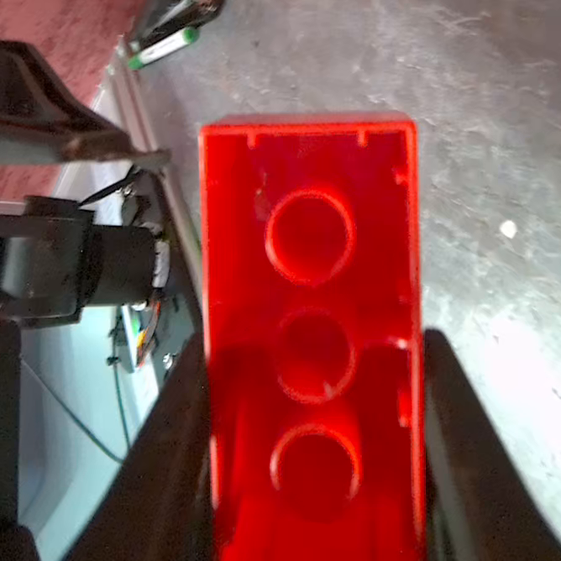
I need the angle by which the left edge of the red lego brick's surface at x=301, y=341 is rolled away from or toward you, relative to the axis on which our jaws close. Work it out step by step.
Normal (right, down, forward): (-0.12, 0.30, -0.95)
Line between the fingertips: (1.00, 0.02, -0.07)
Result: 3° away
